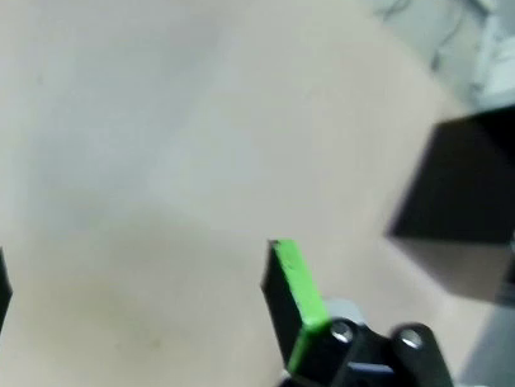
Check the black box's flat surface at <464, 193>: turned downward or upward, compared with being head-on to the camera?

Up

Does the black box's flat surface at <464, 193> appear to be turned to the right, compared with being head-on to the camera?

Nope

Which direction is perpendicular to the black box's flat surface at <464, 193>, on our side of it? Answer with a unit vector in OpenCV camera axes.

[-0.80, -0.52, -0.29]

